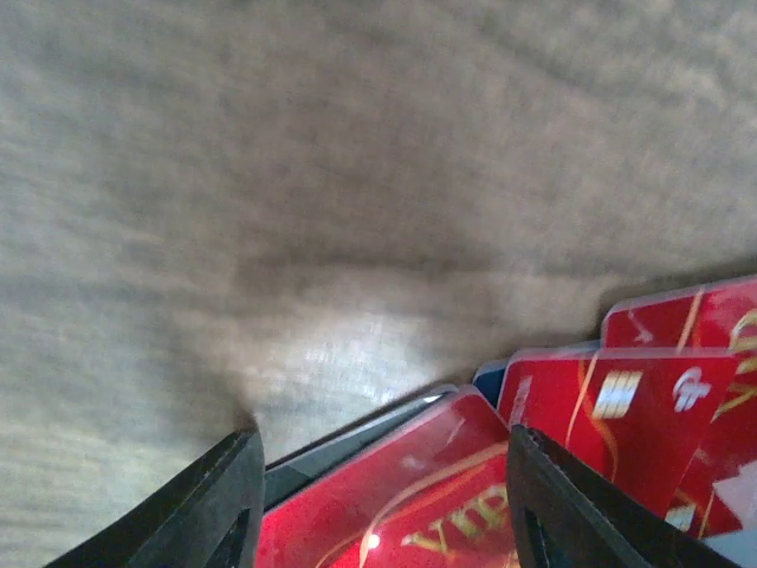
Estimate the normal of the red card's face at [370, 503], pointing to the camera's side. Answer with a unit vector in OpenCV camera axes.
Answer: x=0.14, y=0.38, z=-0.91
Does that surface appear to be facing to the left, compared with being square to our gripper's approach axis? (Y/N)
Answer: N
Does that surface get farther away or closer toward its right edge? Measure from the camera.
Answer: farther away
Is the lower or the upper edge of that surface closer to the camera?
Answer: upper
